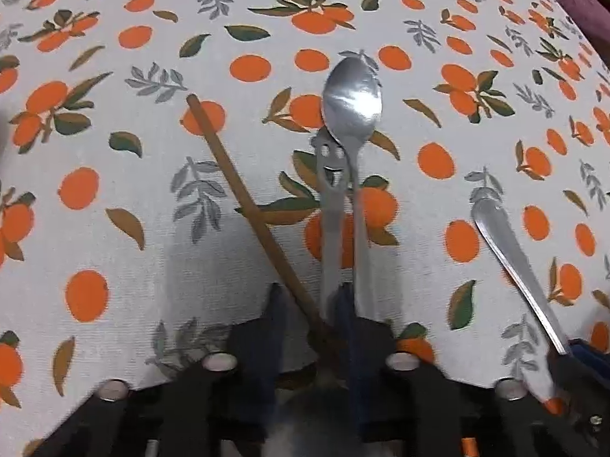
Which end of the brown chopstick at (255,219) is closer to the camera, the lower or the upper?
Lower.
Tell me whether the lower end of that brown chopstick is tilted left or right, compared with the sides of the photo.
Right.
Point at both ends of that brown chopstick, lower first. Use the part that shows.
(327,340) and (189,95)
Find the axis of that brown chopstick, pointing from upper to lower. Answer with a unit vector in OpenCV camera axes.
x=0.51, y=0.83, z=-0.24
